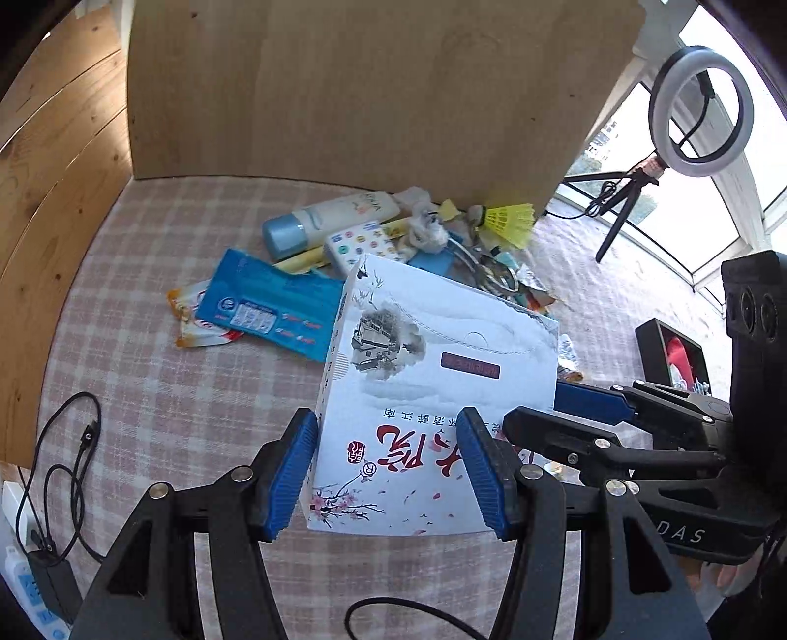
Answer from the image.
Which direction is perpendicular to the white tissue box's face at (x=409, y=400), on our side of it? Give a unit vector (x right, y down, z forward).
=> [0.31, -0.22, -0.93]
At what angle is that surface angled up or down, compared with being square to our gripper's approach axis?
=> 26 degrees up
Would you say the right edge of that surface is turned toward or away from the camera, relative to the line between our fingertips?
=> Away
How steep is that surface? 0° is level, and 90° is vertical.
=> 13 degrees
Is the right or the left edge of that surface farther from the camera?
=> Right
